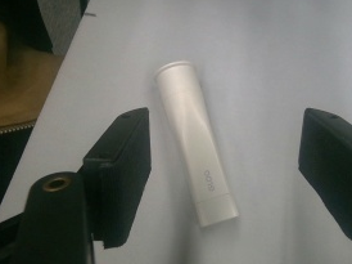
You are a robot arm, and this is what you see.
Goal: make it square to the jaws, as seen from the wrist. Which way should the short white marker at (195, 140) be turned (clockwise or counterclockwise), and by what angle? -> Turn it clockwise by 20 deg
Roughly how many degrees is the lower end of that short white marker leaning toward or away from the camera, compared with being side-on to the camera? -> Toward the camera by 12 deg
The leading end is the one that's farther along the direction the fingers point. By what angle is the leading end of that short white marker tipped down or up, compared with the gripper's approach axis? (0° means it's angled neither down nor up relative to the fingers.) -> Up by 54 deg
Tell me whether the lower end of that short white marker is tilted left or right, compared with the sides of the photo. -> Right
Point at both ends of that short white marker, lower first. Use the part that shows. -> (220, 222) and (172, 62)
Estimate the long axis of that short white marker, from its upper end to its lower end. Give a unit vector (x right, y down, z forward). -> x=0.27, y=0.94, z=-0.23
